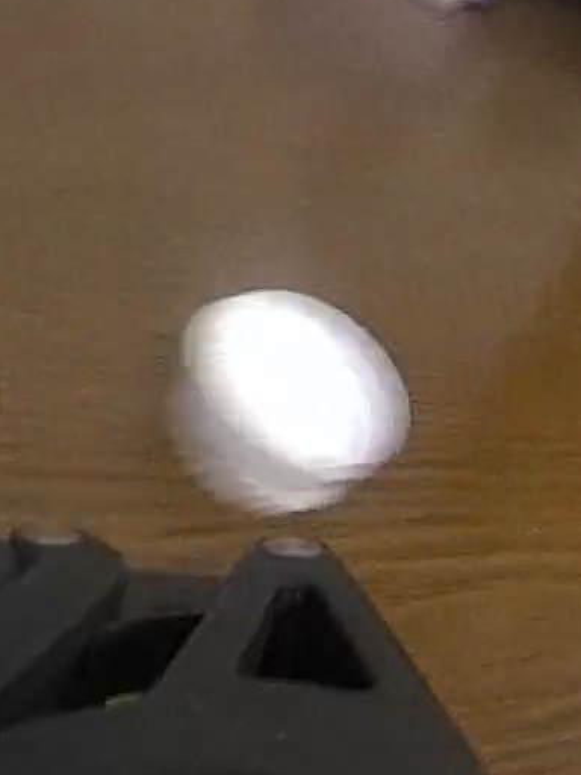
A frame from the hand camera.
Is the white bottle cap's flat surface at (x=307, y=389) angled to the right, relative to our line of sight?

yes

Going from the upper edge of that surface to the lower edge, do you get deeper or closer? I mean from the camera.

closer

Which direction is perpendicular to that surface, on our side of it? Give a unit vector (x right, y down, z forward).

x=0.47, y=-0.64, z=-0.61

